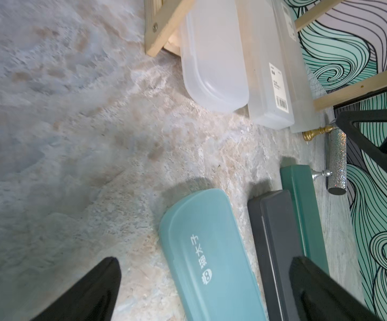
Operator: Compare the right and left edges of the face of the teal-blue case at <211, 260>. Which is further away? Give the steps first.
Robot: Normal (right, down, forward): x=0.62, y=-0.23, z=-0.75
Result: The right edge.
